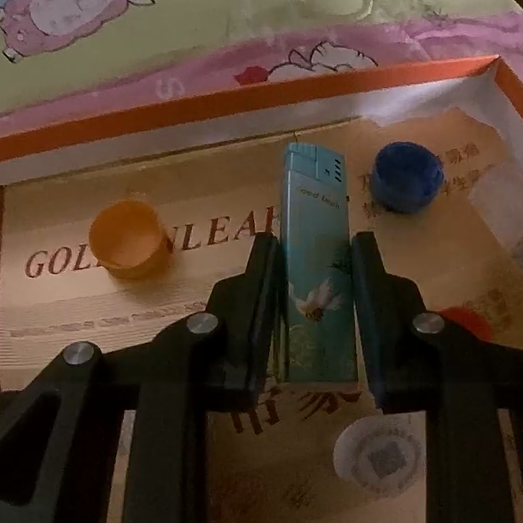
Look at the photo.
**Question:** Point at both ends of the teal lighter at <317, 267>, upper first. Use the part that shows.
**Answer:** <313, 142> and <320, 391>

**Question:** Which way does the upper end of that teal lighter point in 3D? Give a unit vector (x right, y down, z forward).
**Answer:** x=0.04, y=-0.93, z=0.37

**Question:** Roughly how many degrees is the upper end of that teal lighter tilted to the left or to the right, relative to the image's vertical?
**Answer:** 2 degrees left

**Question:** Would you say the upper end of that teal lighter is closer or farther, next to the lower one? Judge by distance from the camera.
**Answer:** farther

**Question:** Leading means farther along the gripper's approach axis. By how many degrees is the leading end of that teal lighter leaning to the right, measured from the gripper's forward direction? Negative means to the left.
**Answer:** -2

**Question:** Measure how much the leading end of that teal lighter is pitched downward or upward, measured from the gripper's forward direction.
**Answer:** 36 degrees up

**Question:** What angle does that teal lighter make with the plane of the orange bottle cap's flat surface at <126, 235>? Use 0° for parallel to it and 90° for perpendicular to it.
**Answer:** 8 degrees

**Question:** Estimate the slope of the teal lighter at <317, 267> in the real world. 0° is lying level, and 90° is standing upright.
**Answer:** 0 degrees

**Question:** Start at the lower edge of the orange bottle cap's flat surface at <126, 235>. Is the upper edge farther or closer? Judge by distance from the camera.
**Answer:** farther

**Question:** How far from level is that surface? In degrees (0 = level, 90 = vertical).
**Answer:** 8 degrees

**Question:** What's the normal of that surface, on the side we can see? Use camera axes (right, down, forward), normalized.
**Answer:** x=0.06, y=-0.24, z=-0.97

